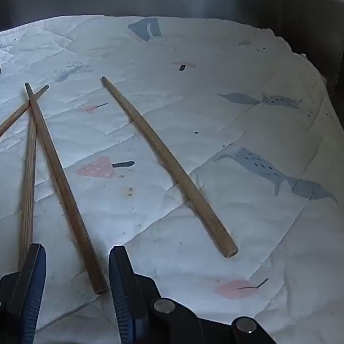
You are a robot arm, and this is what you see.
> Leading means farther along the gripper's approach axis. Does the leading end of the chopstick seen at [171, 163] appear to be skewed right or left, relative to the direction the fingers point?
Left
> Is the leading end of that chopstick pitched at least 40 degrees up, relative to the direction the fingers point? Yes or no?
No
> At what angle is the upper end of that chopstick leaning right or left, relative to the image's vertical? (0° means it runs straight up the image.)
Left by 36 degrees
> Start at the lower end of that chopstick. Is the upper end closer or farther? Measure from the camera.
Farther
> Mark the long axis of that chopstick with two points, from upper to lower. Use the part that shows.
[102, 77] and [233, 255]
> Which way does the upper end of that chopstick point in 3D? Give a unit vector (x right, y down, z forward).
[-0.45, -0.62, 0.65]
